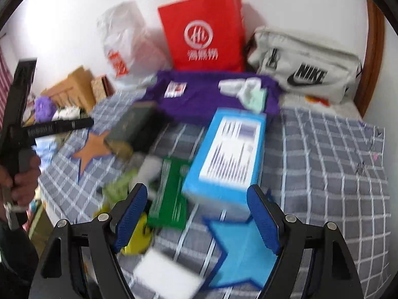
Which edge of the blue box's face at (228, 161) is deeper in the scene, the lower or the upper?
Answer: upper
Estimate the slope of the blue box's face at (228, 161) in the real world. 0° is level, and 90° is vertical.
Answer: 2 degrees
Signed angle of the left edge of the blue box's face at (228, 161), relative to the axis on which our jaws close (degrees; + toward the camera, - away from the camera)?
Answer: -11
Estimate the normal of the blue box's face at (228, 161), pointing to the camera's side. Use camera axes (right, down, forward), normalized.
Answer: [-0.18, -0.60, -0.78]
